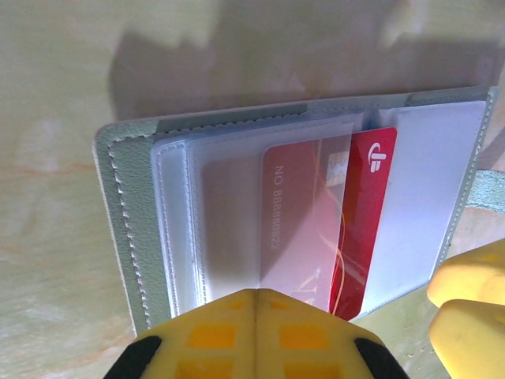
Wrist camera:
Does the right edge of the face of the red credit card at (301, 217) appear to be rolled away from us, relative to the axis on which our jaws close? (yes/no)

yes

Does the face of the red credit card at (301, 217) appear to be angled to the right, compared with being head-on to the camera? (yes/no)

yes

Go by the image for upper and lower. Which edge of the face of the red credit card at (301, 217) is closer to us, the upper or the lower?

upper

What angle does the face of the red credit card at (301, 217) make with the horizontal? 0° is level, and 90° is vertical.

1°

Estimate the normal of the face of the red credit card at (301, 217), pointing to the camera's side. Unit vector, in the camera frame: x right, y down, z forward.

[0.47, 0.36, -0.81]

